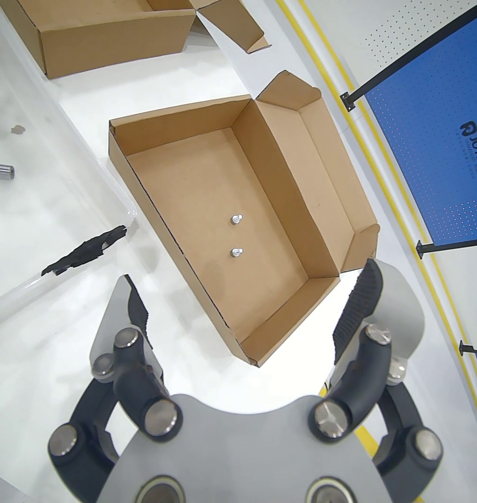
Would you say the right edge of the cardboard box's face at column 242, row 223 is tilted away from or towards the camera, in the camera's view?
away
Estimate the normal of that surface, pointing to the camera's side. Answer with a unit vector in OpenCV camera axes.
[0.46, -0.12, -0.88]
